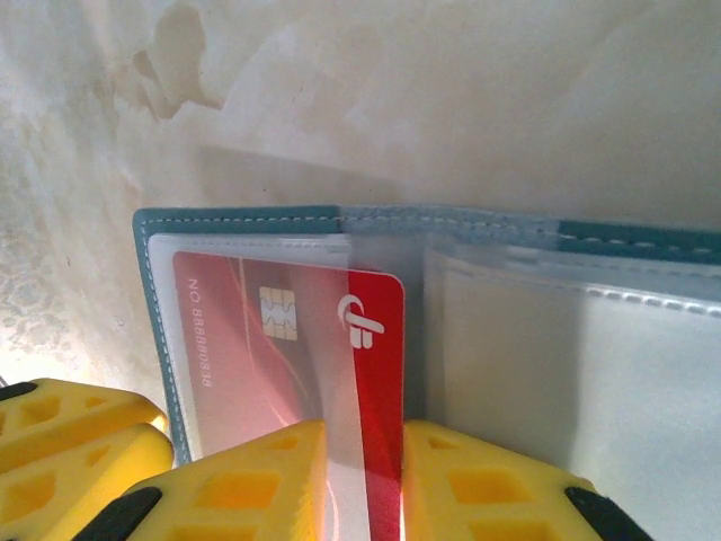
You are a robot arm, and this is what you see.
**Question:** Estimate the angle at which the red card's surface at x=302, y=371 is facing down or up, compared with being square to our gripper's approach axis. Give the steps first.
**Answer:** Normal (right, down, forward): [-0.51, 0.29, -0.81]
Fingers: [0.00, -0.43, 0.91]
Result: 6° up

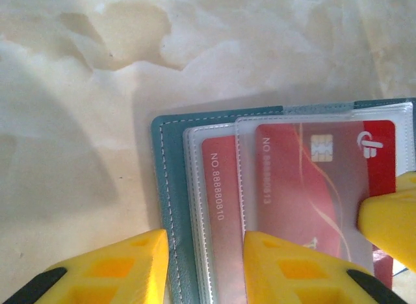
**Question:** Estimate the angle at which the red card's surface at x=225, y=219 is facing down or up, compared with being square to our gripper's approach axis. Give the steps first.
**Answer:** Normal (right, down, forward): [0.40, 0.01, -0.92]
Fingers: [-0.01, -0.44, 0.90]
Result: 26° up

